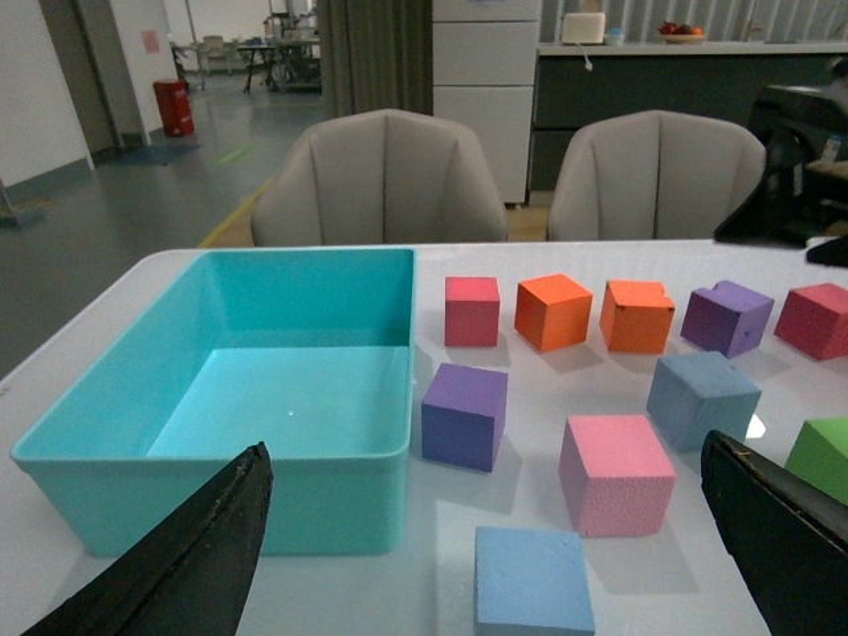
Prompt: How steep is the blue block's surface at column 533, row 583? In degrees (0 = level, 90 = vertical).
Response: 2 deg

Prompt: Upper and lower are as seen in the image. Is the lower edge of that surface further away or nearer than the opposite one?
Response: nearer

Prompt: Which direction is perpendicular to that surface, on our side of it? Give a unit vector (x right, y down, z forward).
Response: x=-0.02, y=-0.86, z=-0.51

